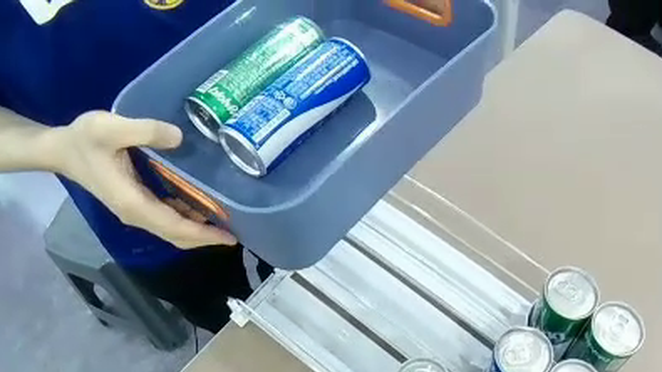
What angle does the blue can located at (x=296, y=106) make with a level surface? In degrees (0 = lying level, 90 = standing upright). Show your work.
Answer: Ends: right (x=359, y=51); left (x=234, y=162)
Axis, left to right (right, down, forward): x=0.66, y=-0.66, z=0.36
Up: x=-0.12, y=-0.58, z=-0.81
Result: 1°.
